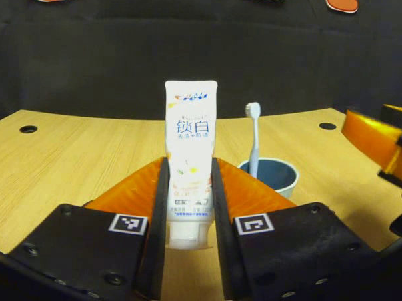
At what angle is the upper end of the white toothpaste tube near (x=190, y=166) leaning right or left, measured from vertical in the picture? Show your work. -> Ends: upper (x=190, y=80); lower (x=190, y=249)
Result: 0 deg.
